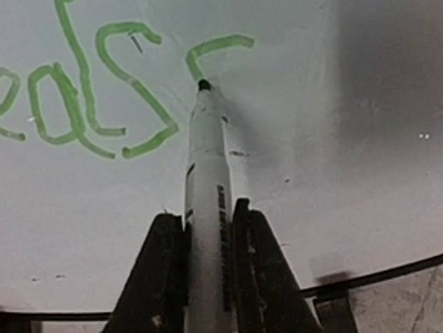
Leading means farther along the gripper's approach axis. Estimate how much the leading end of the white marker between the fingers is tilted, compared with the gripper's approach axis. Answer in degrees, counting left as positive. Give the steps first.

Ends: upper (205, 80); lower (211, 332)
Axis, lower to upper (right, down, forward): [-0.04, -0.50, 0.86]
Fingers: [-0.03, -0.73, 0.68]
Result: 0

